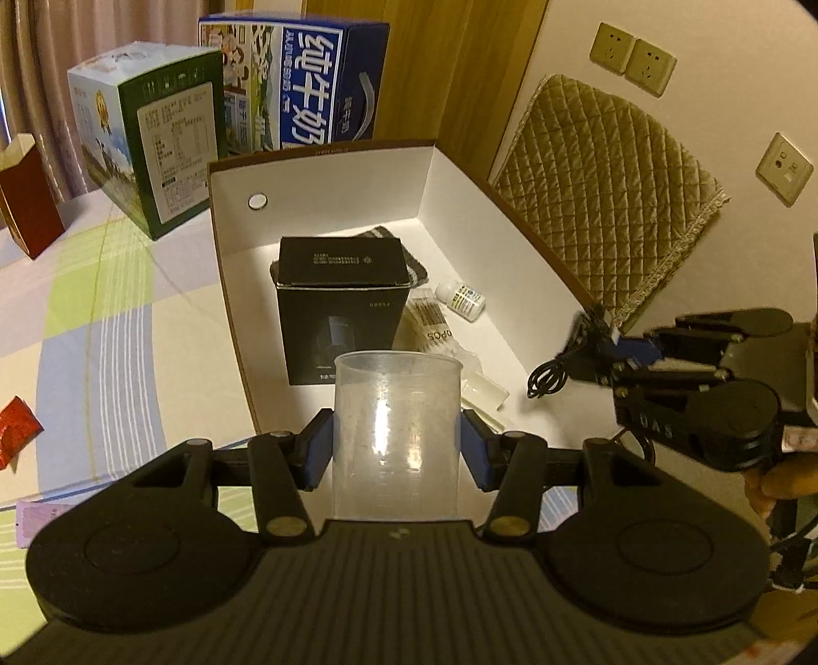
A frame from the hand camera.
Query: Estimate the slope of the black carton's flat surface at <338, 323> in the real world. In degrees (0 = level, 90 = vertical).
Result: 89°.
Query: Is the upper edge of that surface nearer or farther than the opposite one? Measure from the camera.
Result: Nearer.
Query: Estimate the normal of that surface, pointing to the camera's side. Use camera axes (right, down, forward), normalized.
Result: (0.17, 0.83, -0.53)
